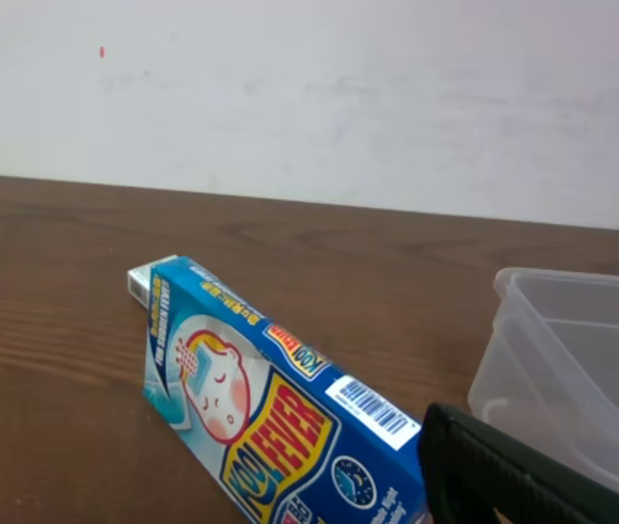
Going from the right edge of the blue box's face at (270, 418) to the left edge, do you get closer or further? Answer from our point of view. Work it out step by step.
Normal (right, down, forward): (-0.62, 0.22, -0.75)
Result: Further

